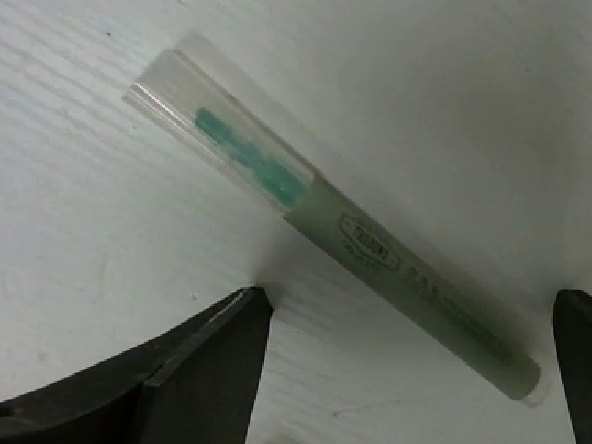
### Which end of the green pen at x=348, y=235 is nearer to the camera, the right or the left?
the left end

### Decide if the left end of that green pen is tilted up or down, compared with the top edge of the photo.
up

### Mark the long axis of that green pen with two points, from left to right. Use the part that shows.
x=148, y=67 and x=542, y=396

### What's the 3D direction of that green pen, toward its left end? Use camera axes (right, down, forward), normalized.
x=-0.76, y=-0.63, z=-0.18

